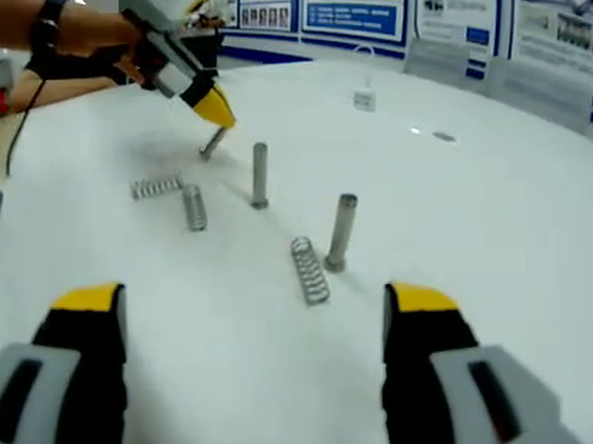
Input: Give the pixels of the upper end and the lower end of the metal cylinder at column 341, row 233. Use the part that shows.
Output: column 349, row 193 and column 332, row 272
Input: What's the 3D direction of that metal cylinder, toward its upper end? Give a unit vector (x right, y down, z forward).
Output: (0.07, -0.78, -0.62)
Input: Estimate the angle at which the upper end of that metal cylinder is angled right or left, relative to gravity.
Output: 0°
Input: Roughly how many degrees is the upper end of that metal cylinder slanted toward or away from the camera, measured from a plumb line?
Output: 0°
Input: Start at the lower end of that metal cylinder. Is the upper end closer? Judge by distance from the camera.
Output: yep
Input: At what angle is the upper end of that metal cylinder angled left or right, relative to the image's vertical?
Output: right by 12°
